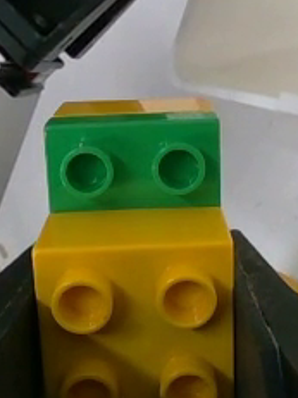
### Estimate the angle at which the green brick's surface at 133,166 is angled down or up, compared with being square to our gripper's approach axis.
43 degrees up

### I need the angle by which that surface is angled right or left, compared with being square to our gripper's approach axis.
1 degree right

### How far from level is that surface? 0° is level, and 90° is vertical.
59 degrees

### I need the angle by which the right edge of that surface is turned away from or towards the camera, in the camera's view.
3 degrees towards

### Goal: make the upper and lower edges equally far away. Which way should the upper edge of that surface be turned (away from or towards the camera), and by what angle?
Turn it 8 degrees away from the camera

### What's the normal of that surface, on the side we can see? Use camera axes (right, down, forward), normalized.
[-0.02, 0.19, -0.98]

